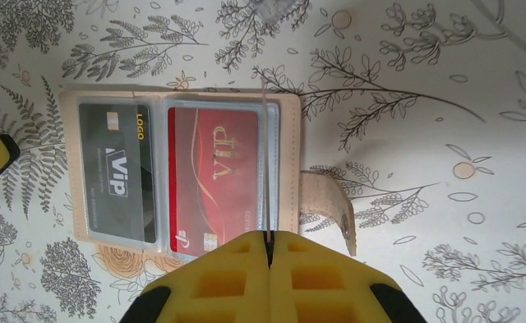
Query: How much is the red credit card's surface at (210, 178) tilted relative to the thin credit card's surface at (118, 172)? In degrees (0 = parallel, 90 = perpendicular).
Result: 2 degrees.
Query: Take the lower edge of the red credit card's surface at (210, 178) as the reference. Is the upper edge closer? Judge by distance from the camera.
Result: Yes.
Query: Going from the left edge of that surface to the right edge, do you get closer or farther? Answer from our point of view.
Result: Closer.
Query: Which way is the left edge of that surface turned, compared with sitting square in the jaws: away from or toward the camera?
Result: Away.
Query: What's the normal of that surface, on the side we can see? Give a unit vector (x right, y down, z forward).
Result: x=-0.31, y=0.21, z=-0.93
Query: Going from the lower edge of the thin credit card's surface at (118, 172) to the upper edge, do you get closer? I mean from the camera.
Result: Yes.
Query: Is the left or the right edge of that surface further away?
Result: Left.
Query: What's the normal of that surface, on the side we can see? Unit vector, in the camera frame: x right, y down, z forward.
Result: x=-0.31, y=0.24, z=-0.92
